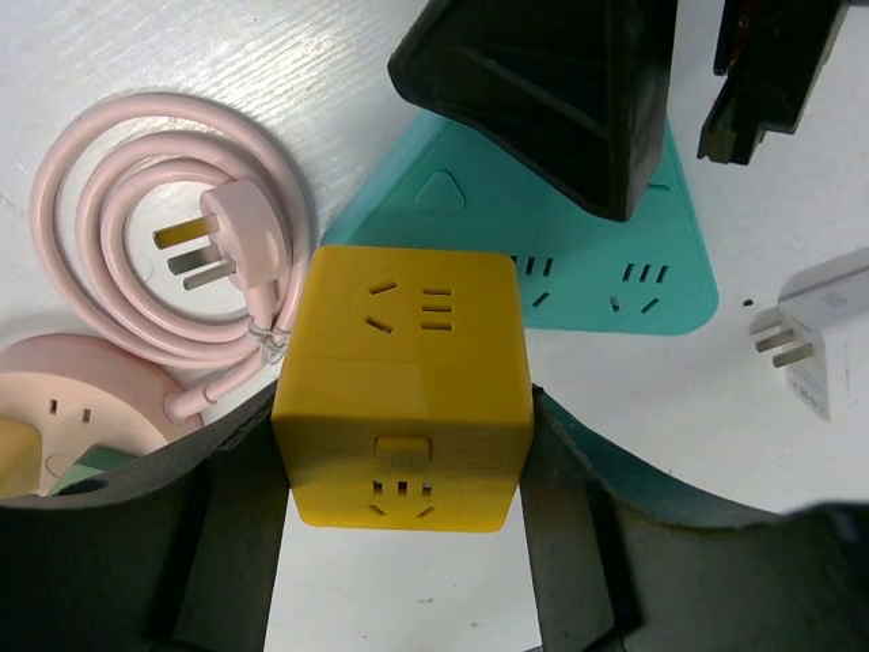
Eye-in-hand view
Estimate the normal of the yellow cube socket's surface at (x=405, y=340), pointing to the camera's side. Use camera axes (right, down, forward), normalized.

(0.05, -0.68, -0.73)

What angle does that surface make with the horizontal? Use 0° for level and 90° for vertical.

71 degrees

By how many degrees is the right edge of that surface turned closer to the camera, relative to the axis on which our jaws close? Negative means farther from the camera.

-3

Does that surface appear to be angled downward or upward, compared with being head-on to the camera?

Up

